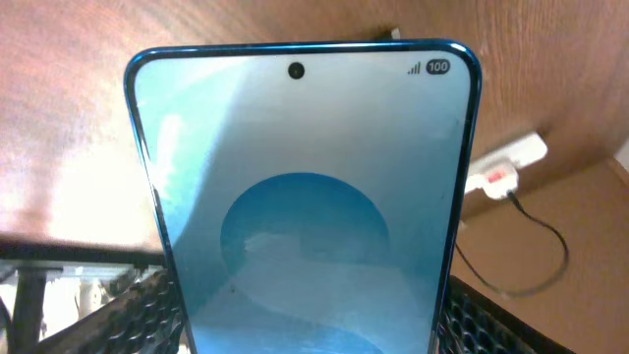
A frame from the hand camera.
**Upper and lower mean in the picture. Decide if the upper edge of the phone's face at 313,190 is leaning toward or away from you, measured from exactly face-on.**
toward me

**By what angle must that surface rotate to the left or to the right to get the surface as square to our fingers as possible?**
turn it 3° to the right

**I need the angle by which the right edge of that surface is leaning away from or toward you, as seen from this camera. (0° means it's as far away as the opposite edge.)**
3° toward me

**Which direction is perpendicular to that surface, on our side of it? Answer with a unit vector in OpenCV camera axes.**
(-0.05, 0.37, -0.93)

